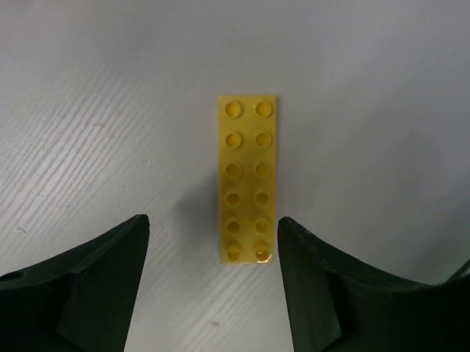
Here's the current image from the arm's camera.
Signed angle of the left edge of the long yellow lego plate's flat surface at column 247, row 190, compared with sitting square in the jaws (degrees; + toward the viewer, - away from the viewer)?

0

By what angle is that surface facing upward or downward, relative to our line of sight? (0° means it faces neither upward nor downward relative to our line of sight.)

downward by 11 deg

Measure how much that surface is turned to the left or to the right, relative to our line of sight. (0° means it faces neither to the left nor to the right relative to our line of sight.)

to the right by 4 deg

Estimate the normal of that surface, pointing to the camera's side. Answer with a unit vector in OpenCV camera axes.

[0.03, 0.14, -0.99]

